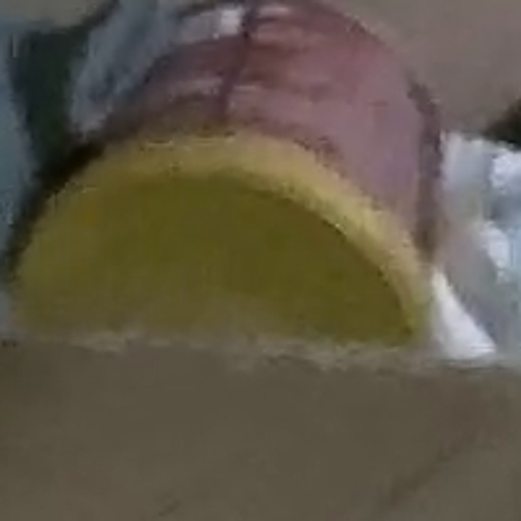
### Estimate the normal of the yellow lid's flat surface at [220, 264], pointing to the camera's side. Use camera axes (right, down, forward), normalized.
x=-0.11, y=0.42, z=-0.90

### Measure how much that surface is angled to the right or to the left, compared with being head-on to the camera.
left by 8 degrees

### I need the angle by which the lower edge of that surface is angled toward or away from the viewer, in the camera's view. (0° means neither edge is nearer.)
away by 25 degrees

